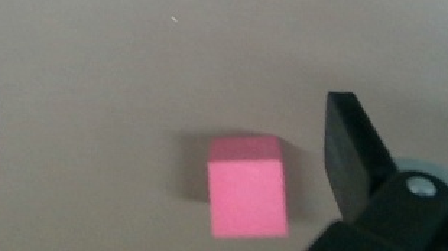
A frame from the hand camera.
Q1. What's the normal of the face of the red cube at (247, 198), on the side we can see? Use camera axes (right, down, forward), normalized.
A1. (-0.05, 0.29, -0.96)

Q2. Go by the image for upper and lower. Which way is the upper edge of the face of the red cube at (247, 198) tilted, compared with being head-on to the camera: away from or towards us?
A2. Towards

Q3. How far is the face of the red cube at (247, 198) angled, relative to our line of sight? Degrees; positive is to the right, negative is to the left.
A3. -1

